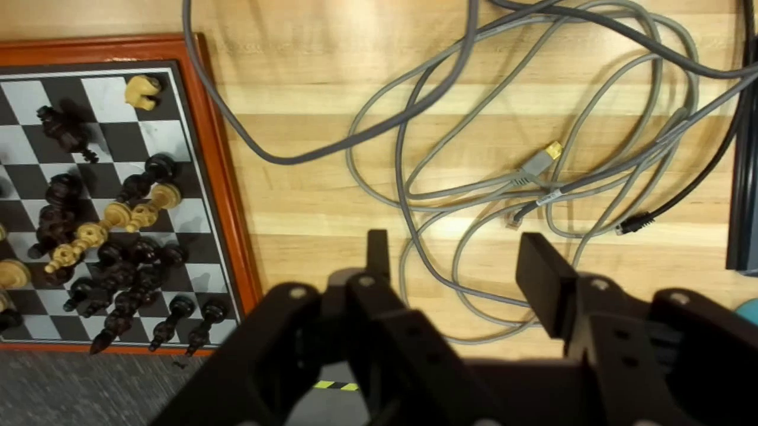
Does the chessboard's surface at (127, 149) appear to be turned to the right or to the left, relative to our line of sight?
Left.
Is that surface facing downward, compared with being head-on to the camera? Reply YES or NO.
YES
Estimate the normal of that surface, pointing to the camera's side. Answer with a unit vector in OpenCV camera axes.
x=-0.07, y=0.47, z=-0.88
